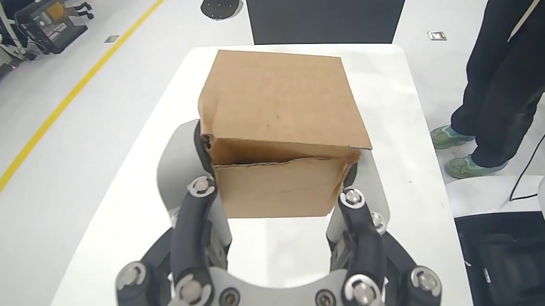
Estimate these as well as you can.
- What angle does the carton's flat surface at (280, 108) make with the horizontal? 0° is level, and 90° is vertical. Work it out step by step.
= Normal (right, down, forward): (0.04, -0.61, -0.79)
Up: (-0.14, -0.55, -0.82)
Result: 11°
